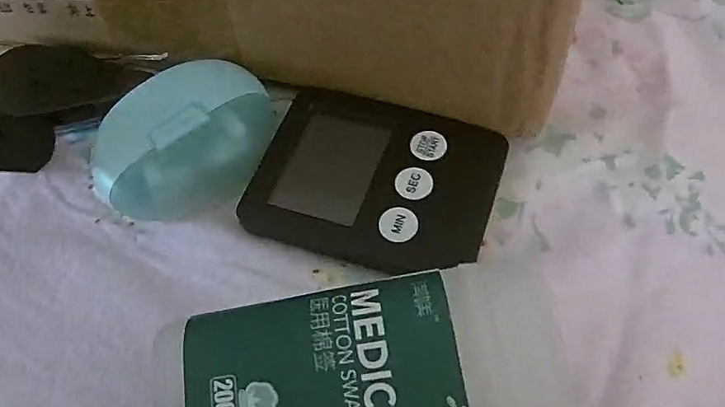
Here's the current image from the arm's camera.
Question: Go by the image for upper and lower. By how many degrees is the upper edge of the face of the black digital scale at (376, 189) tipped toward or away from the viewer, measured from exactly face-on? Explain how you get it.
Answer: Normal (right, down, forward): x=-0.10, y=-0.50, z=-0.86
Result: 32 degrees away from the viewer

